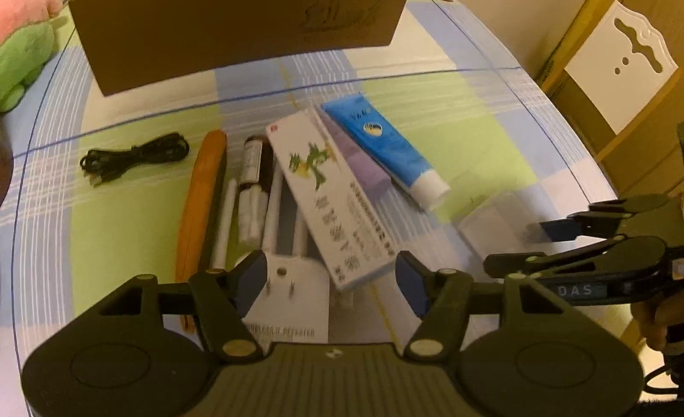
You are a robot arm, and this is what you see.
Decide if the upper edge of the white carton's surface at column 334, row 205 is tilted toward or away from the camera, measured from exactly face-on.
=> away
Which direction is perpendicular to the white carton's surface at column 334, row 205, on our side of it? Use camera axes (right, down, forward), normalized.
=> [-0.07, -0.40, -0.91]
